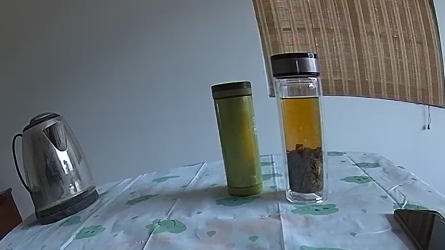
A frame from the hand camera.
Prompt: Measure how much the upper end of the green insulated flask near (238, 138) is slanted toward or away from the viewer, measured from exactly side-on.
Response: 7 degrees toward.

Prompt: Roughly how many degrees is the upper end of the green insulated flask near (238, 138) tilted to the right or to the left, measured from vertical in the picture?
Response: 7 degrees left.

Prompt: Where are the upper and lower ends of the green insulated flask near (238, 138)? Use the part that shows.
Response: (231, 82) and (245, 196)

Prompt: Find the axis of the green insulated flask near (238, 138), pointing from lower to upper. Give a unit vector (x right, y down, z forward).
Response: (-0.13, -0.99, -0.06)

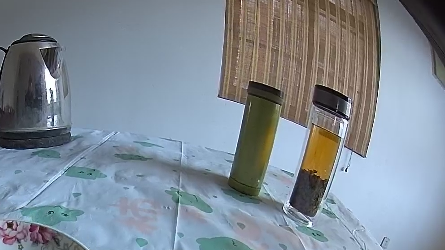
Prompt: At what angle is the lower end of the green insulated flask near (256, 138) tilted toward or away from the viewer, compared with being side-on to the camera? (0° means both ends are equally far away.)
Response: 5 degrees away.

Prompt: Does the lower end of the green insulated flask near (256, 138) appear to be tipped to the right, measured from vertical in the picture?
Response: No.

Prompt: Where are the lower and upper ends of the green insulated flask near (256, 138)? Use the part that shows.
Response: (243, 193) and (265, 84)

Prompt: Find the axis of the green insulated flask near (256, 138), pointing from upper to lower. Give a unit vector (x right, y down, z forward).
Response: (-0.21, 0.98, 0.07)

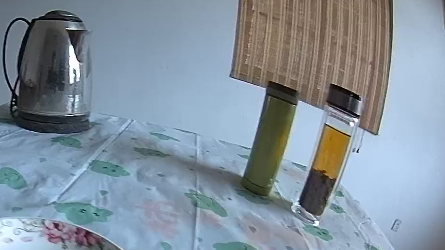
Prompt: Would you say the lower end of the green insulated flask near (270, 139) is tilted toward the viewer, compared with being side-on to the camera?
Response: No.

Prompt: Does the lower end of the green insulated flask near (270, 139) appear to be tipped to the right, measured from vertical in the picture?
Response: No.

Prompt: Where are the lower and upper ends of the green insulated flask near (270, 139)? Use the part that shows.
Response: (253, 192) and (284, 85)

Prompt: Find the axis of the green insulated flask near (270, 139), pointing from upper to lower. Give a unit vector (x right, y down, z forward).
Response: (-0.27, 0.95, 0.14)

